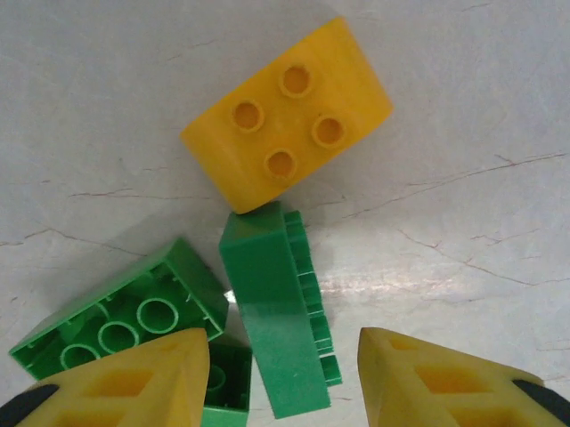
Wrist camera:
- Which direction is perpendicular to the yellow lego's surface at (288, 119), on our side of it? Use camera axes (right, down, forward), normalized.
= (0.04, 0.26, -0.96)
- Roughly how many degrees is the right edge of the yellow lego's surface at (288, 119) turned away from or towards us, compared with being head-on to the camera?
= 3° away
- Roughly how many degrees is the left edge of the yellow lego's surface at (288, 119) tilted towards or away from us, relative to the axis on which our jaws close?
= 1° towards
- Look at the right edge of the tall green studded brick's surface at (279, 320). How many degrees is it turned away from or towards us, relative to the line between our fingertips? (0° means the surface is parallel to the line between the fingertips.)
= 2° away
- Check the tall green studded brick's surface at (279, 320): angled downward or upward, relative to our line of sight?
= Down
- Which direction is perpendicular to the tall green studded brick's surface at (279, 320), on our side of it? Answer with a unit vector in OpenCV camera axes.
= (0.05, 0.27, -0.96)
